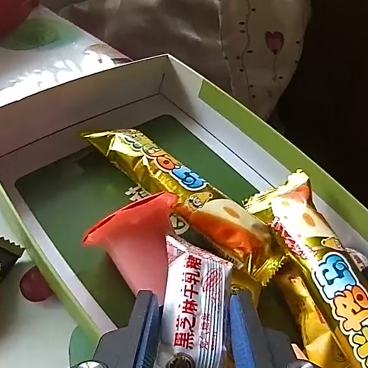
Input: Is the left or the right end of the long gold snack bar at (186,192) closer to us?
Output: the right end
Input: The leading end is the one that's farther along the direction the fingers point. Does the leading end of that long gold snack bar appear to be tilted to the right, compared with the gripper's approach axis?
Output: no
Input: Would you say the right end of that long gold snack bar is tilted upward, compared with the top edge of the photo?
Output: no
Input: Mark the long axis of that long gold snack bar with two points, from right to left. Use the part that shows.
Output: (280,265) and (92,121)
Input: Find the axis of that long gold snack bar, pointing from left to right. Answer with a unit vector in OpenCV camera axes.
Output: [0.72, 0.54, -0.44]
